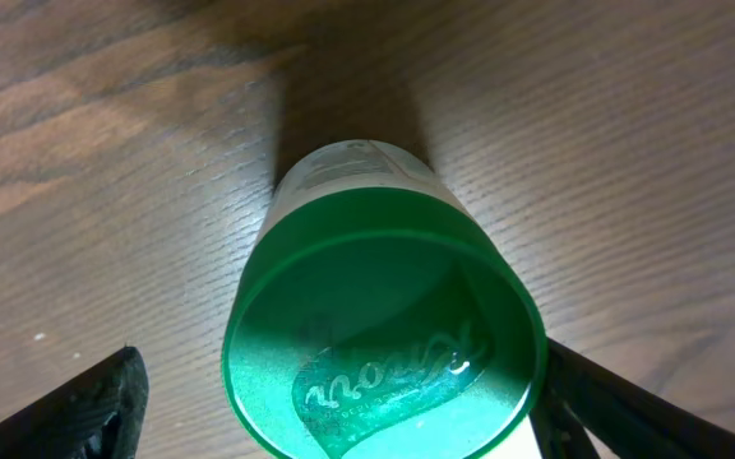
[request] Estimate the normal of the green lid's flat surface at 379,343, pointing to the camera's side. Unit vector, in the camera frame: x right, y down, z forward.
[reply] x=0.07, y=0.28, z=-0.96
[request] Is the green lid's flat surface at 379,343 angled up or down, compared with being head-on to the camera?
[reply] Down
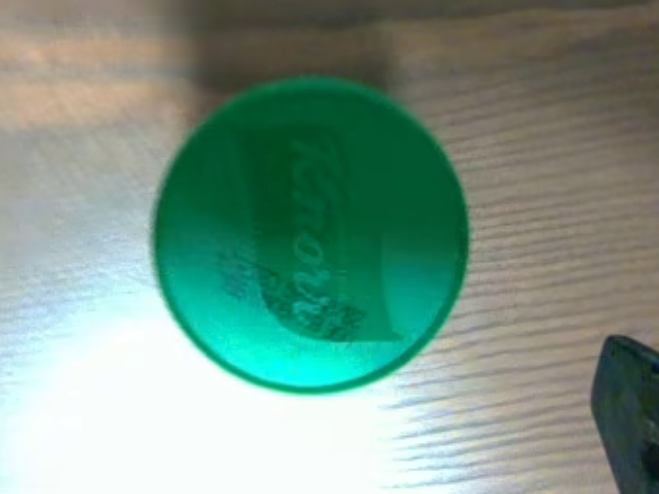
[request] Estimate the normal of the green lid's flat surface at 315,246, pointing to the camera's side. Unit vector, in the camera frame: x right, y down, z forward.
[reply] x=0.11, y=0.10, z=-0.99
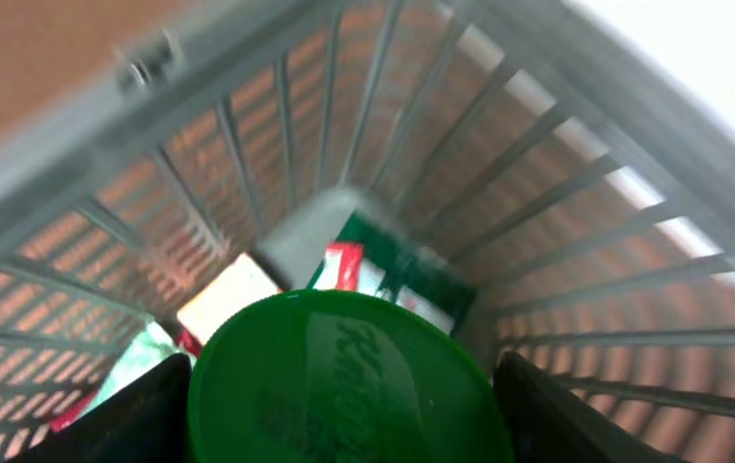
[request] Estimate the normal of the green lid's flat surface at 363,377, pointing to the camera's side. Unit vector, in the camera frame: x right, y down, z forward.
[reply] x=0.23, y=-0.63, z=-0.74
